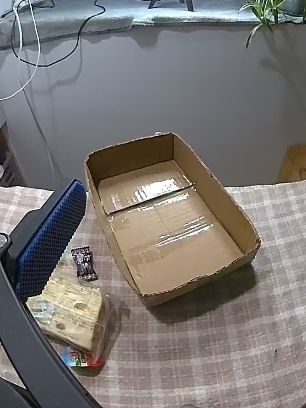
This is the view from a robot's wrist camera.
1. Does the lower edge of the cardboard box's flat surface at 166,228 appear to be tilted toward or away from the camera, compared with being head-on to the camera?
toward
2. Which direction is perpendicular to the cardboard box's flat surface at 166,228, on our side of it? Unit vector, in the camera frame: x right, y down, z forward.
x=-0.06, y=-0.61, z=-0.79
